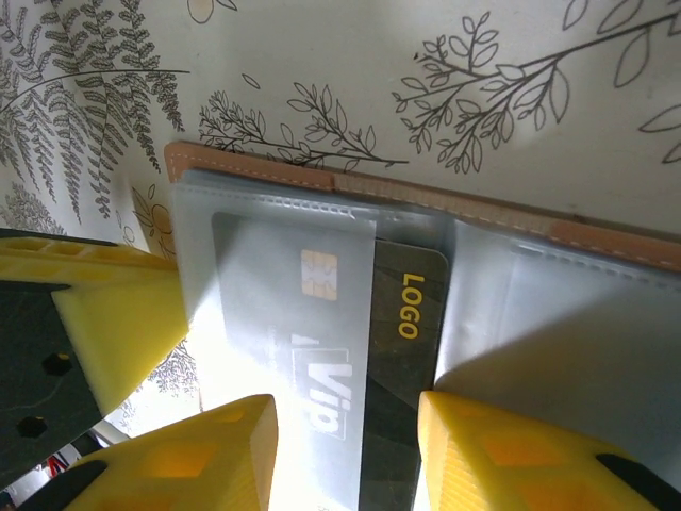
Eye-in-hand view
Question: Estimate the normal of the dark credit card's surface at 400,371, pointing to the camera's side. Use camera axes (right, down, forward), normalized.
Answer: x=-0.44, y=0.36, z=-0.82

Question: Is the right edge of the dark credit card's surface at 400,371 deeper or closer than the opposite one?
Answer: closer

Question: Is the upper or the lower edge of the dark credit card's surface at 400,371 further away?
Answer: the lower edge

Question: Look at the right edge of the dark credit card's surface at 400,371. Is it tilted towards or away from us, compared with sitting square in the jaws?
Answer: towards us

